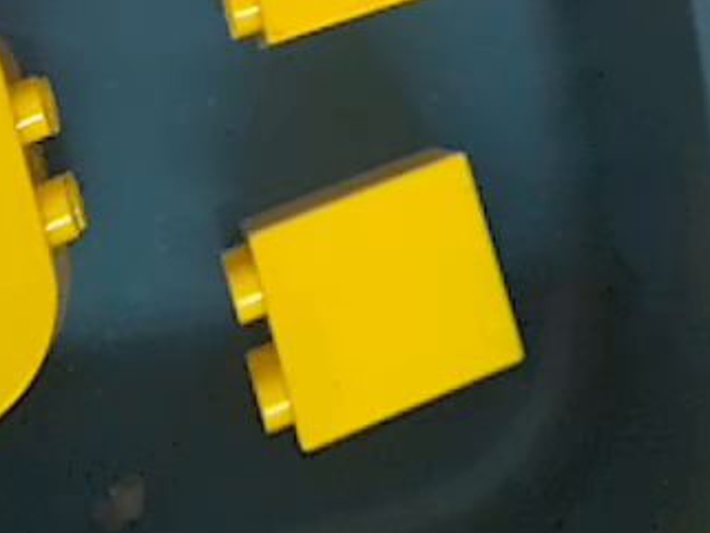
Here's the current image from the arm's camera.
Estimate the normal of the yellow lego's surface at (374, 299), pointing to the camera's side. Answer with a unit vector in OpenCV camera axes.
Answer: x=0.11, y=0.11, z=-0.99
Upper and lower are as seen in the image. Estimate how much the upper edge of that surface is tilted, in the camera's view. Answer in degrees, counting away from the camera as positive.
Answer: -7
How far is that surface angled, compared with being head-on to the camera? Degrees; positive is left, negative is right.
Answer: -7
